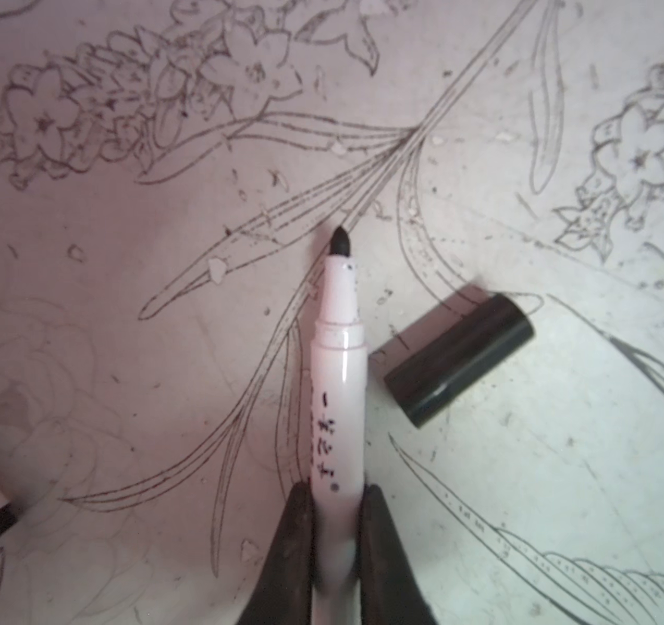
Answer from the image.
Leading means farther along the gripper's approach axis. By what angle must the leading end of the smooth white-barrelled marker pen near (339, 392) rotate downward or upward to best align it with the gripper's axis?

Turn it downward by 65 deg

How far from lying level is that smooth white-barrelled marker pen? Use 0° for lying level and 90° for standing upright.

5 deg

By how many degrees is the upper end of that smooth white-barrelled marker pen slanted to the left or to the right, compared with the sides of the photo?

To the right by 1 deg

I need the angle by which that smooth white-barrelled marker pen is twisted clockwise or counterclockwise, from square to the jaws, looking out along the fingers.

Clockwise by 1 deg

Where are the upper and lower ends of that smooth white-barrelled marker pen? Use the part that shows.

(340, 227) and (337, 596)

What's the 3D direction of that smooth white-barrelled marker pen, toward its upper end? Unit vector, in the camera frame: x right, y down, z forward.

[0.01, -1.00, -0.05]

